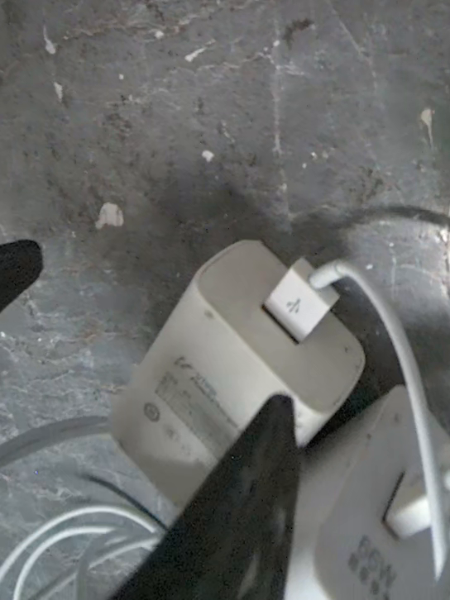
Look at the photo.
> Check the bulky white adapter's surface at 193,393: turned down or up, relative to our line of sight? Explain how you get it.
Normal (right, down, forward): (-0.61, 0.44, -0.66)
Result: Down
